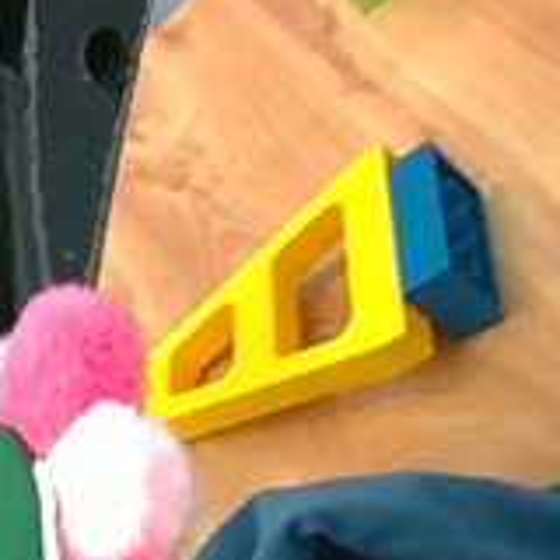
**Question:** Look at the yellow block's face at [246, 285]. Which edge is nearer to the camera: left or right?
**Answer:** The right edge.

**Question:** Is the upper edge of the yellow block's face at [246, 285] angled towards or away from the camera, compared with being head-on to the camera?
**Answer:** Away from the camera.

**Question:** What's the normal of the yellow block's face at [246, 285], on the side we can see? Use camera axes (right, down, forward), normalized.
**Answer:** (-0.66, -0.52, -0.55)

